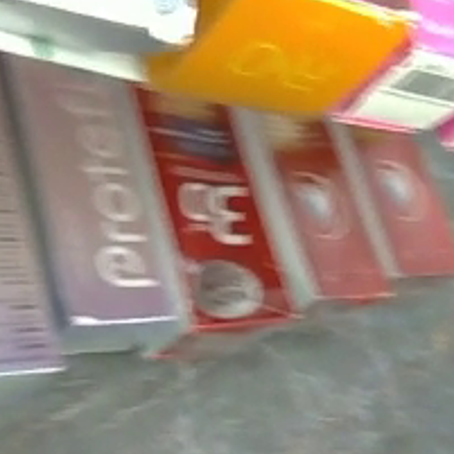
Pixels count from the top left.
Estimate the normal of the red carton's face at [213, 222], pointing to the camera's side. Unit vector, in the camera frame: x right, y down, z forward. (0.56, -0.43, -0.71)
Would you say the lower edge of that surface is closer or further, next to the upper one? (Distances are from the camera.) Closer.
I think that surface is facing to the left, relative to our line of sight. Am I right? Nope.
